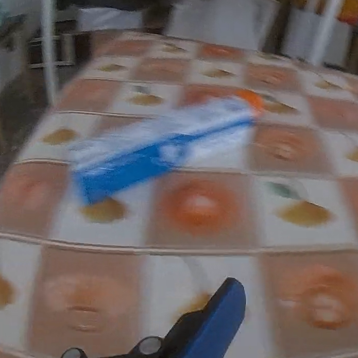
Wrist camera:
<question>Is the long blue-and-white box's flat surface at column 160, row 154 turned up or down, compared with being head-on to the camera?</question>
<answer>down</answer>
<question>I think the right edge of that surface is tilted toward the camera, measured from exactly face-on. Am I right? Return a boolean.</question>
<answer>false</answer>
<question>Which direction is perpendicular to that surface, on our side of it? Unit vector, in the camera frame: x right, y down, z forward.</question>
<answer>[0.47, 0.63, -0.62]</answer>
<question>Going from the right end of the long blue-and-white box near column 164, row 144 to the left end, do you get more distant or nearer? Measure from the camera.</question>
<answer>nearer</answer>
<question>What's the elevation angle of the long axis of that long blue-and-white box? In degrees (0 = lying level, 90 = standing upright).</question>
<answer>3 degrees</answer>
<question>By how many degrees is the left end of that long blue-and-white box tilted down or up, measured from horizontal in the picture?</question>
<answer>down by 23 degrees</answer>
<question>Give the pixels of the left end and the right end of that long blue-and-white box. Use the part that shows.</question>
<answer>column 74, row 187 and column 259, row 109</answer>
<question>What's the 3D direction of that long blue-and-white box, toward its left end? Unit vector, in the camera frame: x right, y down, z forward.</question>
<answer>[-0.87, 0.39, -0.31]</answer>
